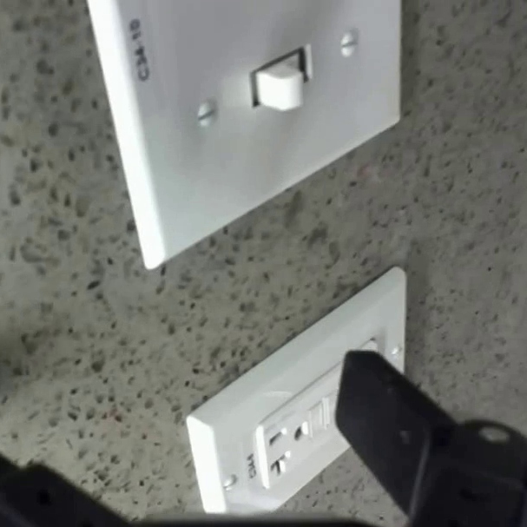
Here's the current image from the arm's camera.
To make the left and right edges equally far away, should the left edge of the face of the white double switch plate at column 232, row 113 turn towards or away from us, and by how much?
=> Turn it away from us by 49°
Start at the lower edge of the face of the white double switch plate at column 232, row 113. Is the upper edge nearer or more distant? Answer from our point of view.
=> Nearer
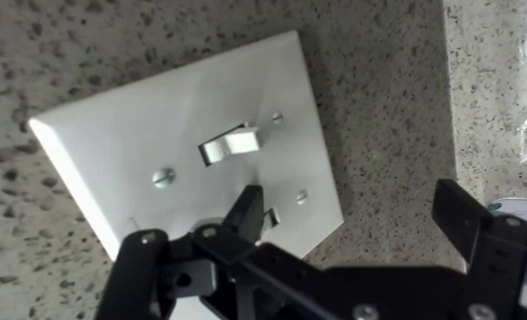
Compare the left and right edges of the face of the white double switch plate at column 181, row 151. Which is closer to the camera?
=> Left
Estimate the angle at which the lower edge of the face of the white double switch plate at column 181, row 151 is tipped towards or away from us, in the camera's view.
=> Away by 6°
